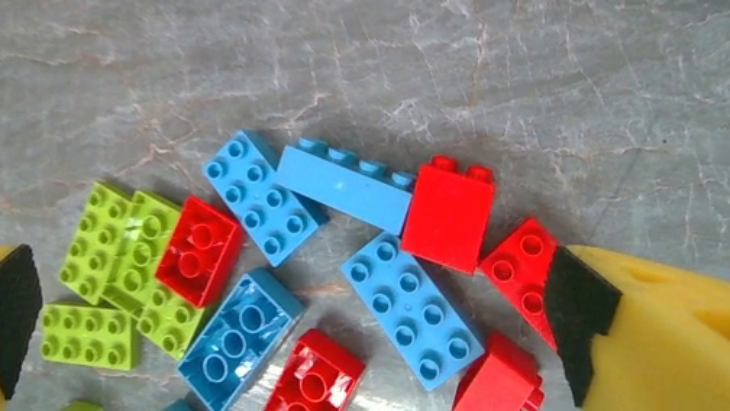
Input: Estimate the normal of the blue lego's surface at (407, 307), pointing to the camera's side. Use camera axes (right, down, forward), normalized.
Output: (-0.26, 0.08, -0.96)
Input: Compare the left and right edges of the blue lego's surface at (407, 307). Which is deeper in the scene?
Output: Left
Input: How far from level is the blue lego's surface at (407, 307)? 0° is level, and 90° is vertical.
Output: 1 deg
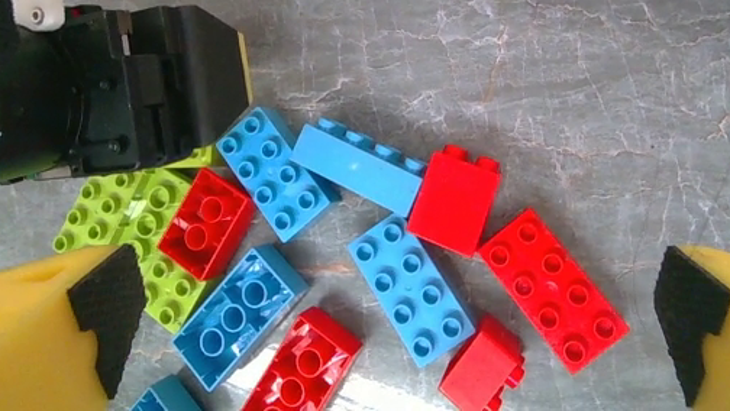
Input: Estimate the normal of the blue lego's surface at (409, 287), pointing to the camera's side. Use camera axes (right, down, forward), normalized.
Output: (-0.29, 0.04, -0.96)
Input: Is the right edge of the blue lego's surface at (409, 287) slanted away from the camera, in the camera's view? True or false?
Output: False
